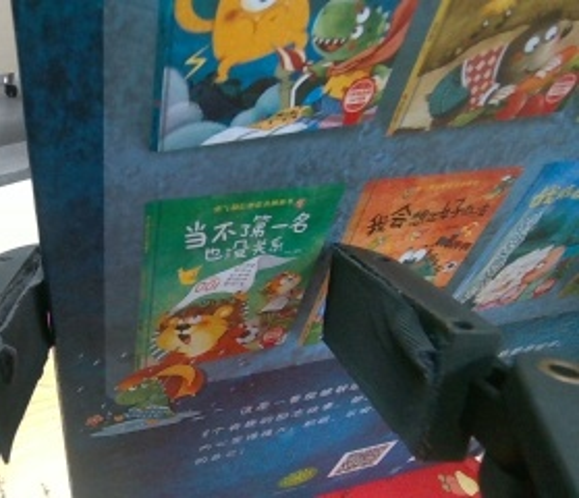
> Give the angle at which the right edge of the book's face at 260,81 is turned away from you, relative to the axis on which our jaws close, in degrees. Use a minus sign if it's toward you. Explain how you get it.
Normal (right, down, forward): [0.47, 0.61, -0.64]
Line between the fingertips: [0.95, 0.00, 0.32]
Result: 14
